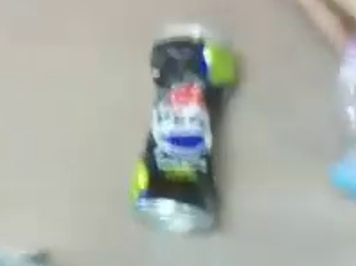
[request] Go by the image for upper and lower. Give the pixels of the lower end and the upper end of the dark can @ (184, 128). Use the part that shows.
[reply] (166, 230) and (201, 26)
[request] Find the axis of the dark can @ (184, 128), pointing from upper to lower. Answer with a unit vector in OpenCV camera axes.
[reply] [-0.16, 0.92, -0.35]
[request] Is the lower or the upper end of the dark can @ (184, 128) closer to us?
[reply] the lower end
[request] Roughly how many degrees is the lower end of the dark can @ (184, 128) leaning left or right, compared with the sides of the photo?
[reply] left by 10 degrees
